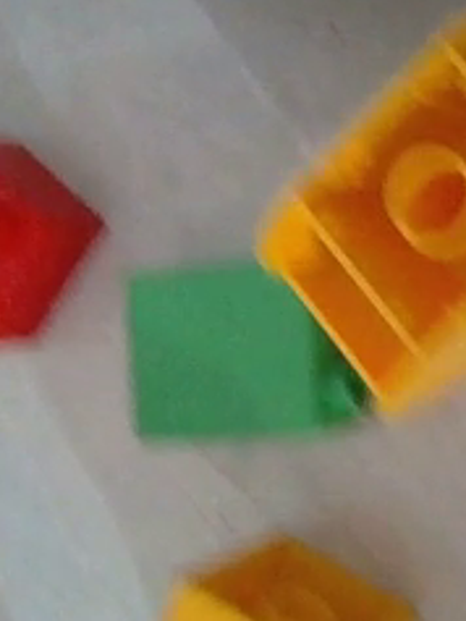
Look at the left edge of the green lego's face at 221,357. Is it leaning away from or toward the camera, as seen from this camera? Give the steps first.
Normal (right, down, forward): x=-0.53, y=0.06, z=-0.84
Result: away
